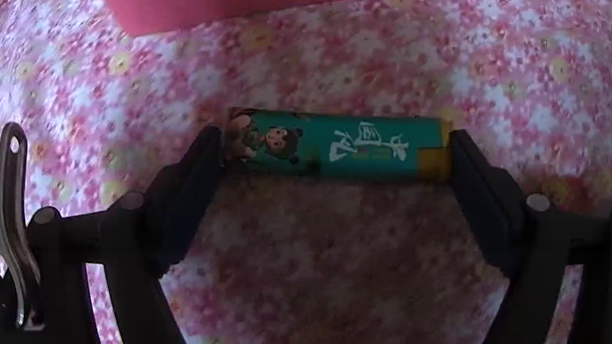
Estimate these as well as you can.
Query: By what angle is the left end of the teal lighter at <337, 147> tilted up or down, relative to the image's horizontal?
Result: 4 degrees up
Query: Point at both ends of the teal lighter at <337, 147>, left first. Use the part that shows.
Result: <224, 134> and <451, 152>
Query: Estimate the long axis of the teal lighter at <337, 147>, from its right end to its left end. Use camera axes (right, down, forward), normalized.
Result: x=-0.99, y=-0.10, z=0.08
